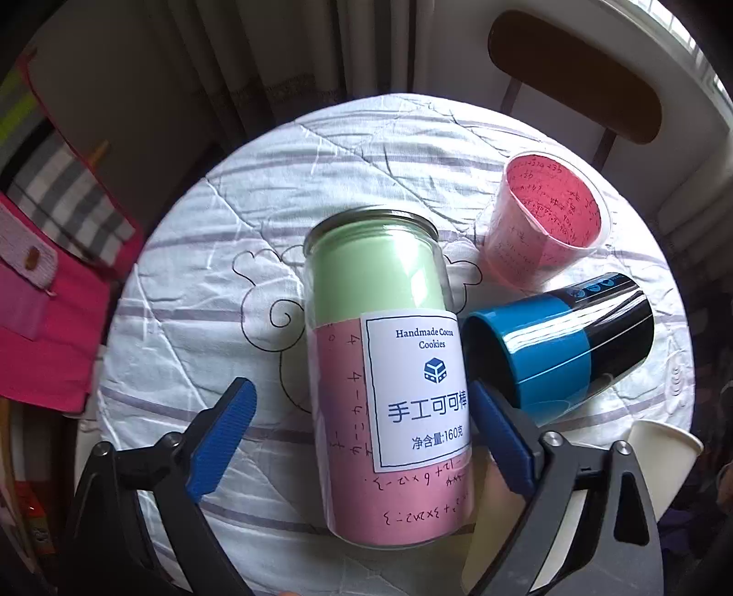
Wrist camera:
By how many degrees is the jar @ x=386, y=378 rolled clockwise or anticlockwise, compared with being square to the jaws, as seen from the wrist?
5° anticlockwise

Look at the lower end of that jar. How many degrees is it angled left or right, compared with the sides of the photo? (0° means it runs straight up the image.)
5° right

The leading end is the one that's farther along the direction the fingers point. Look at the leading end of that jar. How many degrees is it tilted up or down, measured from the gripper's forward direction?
56° up

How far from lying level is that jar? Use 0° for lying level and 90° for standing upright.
0°

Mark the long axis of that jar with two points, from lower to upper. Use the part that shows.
x=399, y=547 and x=368, y=207

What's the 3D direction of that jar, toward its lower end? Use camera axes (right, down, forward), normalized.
[0.08, 0.94, -0.33]

